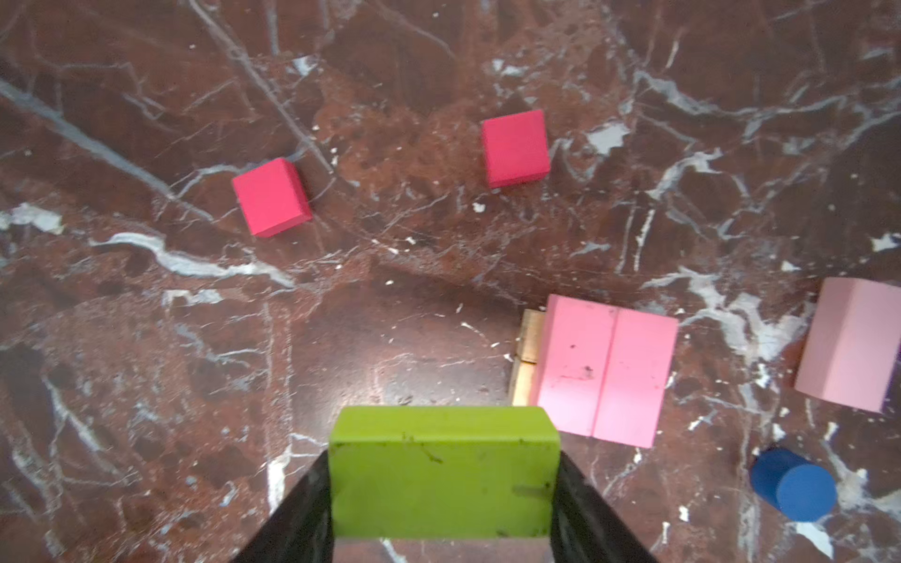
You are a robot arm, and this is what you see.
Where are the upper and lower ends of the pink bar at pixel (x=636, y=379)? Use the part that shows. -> (x=653, y=313) and (x=619, y=448)
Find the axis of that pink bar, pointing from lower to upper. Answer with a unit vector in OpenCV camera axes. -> [0.21, -0.98, -0.06]
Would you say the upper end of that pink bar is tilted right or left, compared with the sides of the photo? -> right
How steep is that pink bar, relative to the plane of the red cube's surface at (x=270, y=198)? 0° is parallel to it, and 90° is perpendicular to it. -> 0 degrees
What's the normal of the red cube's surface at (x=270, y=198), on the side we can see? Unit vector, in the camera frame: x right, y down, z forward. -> [-0.02, 0.06, -1.00]
